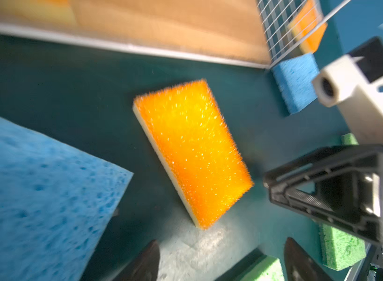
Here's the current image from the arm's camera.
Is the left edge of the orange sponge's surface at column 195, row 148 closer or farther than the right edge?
closer
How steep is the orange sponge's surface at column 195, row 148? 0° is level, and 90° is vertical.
0°
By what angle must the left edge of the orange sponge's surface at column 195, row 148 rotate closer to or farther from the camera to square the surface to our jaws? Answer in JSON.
{"turn": "farther", "degrees": 31}
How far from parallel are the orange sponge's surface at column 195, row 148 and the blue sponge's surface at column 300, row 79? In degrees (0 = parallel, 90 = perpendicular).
0°
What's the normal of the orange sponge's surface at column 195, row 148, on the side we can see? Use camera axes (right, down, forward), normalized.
(0.37, -0.23, -0.90)
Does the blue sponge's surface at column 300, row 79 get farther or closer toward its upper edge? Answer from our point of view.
farther
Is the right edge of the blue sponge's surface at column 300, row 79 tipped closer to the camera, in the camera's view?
no
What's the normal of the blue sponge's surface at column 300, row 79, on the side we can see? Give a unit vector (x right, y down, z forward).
(0.37, -0.22, -0.90)
